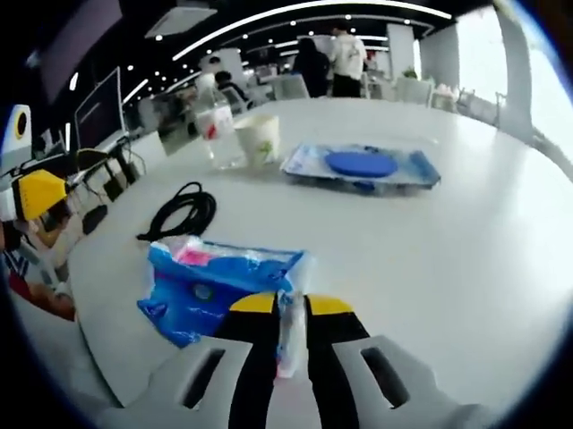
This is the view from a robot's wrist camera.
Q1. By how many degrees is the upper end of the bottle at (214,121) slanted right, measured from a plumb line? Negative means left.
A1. 3

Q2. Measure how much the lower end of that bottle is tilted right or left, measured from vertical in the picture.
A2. 13° right

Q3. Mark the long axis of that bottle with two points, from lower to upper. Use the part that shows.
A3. (226,168) and (204,73)

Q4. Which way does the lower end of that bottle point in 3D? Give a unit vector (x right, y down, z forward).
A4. [0.16, 0.84, 0.52]

